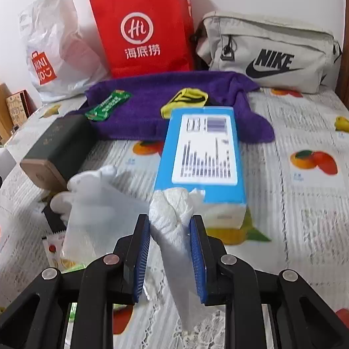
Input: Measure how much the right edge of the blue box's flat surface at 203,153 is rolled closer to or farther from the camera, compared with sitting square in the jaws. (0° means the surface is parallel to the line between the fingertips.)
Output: 8° closer
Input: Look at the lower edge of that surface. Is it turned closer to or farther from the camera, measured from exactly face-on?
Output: closer
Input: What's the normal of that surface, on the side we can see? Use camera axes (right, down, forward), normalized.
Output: (-0.12, -0.63, -0.77)
